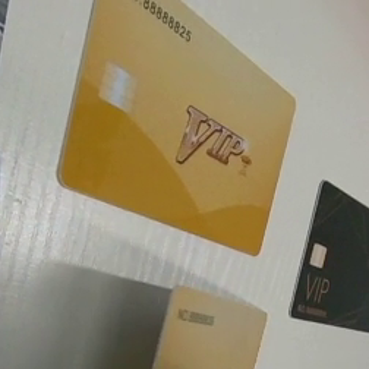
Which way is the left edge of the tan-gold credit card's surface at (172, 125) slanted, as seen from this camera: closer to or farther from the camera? closer
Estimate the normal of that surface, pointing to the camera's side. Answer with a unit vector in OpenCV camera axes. x=0.74, y=0.06, z=-0.67
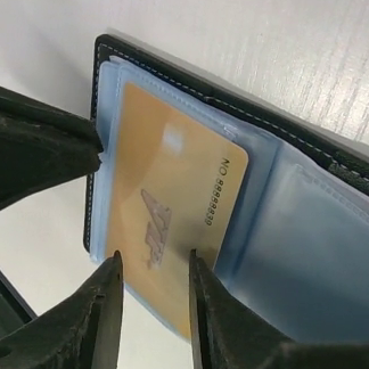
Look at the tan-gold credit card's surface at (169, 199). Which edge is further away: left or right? left
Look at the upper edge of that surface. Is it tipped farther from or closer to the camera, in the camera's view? closer
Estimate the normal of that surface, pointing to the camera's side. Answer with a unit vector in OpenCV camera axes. x=-0.69, y=0.26, z=-0.67
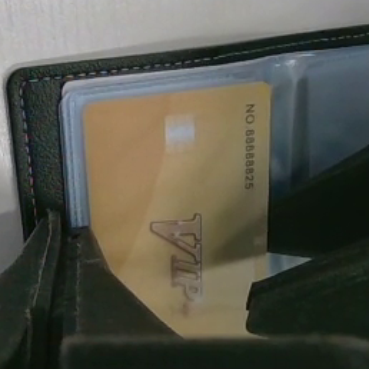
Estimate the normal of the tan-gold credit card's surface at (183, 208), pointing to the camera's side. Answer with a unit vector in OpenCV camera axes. x=0.45, y=0.27, z=-0.85
